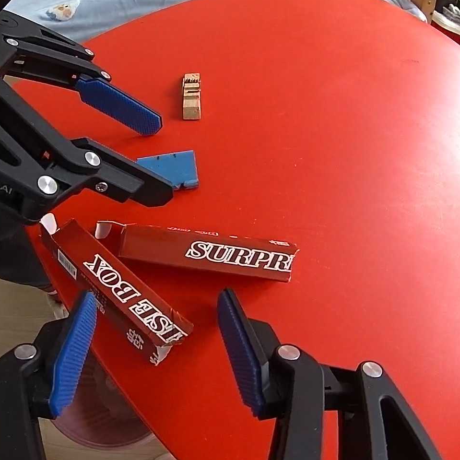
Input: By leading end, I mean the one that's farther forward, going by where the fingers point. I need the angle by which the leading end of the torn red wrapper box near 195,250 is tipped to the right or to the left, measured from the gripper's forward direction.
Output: to the left by 74°
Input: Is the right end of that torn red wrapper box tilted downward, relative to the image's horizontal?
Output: yes
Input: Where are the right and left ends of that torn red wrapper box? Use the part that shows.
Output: 295,264 and 95,235
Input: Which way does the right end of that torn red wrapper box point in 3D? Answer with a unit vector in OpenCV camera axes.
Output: [0.99, 0.13, 0.00]
